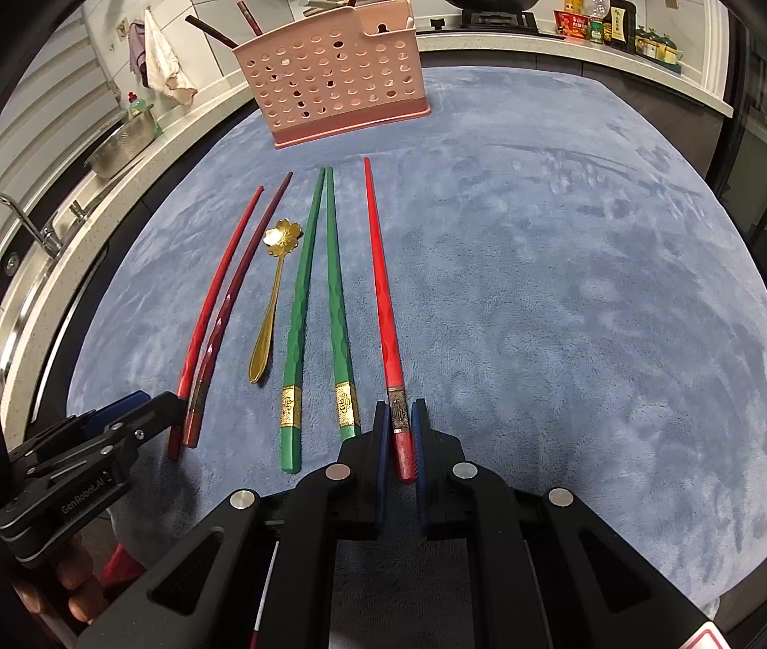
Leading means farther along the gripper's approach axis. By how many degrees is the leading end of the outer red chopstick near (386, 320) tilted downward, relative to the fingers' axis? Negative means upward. -44
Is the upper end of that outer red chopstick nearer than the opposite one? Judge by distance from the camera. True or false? false
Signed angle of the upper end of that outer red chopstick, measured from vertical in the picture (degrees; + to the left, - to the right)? 7
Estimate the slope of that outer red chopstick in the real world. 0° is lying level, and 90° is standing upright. 1°
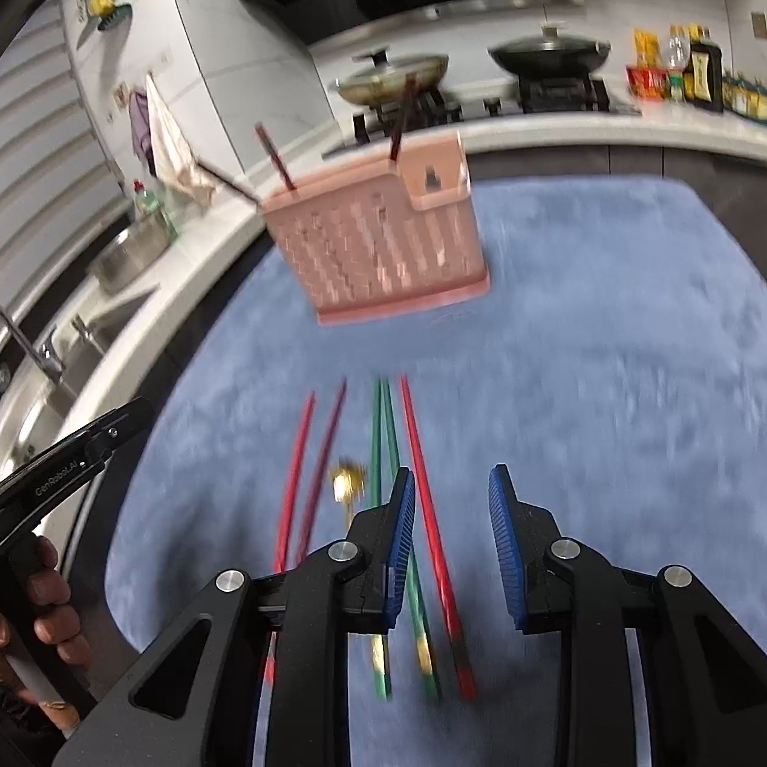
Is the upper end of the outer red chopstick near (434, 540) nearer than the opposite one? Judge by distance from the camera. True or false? false
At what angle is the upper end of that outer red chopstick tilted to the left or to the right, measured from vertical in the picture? 12° left
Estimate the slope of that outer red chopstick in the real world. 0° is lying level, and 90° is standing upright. 0°
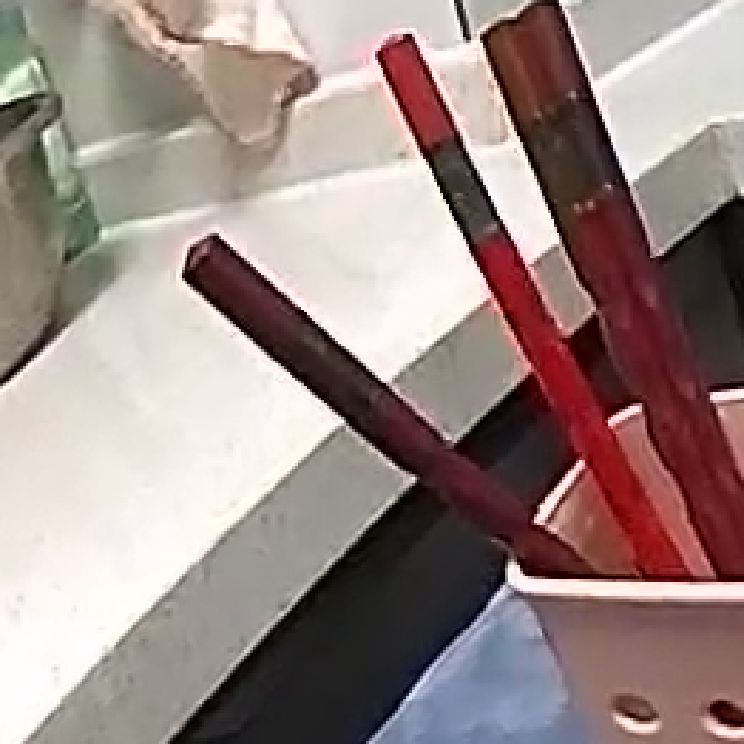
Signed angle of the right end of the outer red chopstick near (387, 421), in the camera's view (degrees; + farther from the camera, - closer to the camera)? 17
